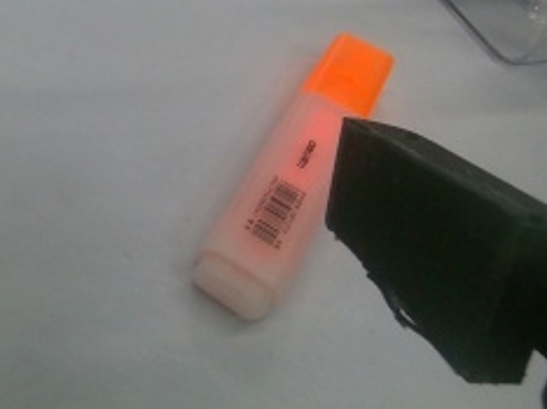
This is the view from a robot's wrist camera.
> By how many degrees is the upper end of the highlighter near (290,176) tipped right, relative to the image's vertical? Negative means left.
26
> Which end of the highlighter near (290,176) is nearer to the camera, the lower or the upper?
lower
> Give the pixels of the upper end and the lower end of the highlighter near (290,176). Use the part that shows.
(357,37) and (227,307)
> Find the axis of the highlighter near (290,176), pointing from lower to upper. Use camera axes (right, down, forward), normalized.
[0.35, -0.73, 0.60]
